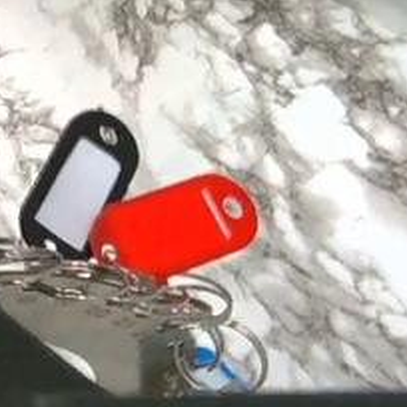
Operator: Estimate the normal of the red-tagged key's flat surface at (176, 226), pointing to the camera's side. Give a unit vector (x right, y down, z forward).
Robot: (0.47, -0.48, -0.74)
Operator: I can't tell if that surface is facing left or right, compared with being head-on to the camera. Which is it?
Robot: right
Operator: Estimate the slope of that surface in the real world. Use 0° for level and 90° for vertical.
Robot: 28 degrees
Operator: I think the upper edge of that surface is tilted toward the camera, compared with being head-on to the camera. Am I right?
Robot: no
